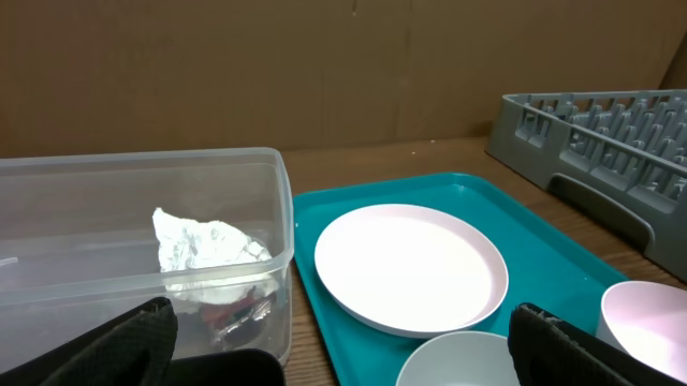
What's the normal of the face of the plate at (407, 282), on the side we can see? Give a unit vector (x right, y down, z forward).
x=0.04, y=-0.85, z=-0.52
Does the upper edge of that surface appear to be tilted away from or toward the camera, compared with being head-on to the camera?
Away from the camera.
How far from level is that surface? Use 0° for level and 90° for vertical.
2°.
